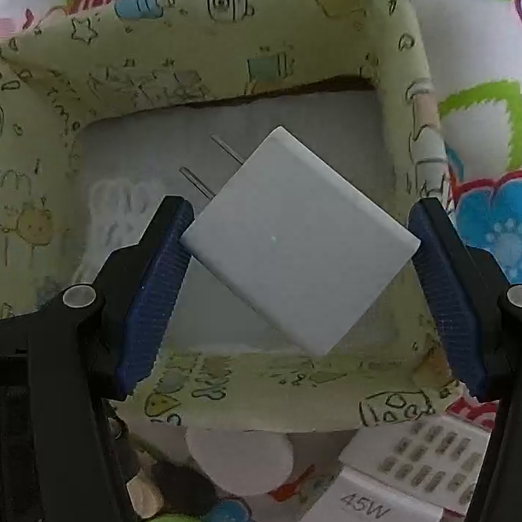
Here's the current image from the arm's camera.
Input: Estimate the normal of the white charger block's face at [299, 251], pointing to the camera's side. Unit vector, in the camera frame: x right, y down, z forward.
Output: x=-0.13, y=0.02, z=-0.99
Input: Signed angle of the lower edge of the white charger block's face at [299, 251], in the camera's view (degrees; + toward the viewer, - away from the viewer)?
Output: 0
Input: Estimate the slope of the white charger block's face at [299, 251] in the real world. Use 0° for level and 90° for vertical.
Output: 8 degrees
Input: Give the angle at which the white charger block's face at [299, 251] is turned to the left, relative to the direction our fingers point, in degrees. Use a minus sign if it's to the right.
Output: 3
